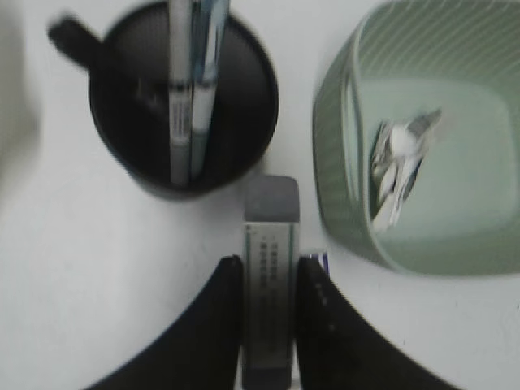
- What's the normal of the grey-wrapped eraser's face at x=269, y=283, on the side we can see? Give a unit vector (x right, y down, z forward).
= (0.07, 0.24, -0.97)
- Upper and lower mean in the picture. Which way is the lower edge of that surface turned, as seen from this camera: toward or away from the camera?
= away
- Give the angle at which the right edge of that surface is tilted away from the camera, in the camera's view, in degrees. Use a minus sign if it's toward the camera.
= 6
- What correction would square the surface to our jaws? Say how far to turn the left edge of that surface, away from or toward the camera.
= turn it 4 degrees away from the camera
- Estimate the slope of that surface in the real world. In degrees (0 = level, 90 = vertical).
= 22 degrees
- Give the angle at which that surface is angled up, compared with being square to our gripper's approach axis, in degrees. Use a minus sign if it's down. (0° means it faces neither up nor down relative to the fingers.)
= 9
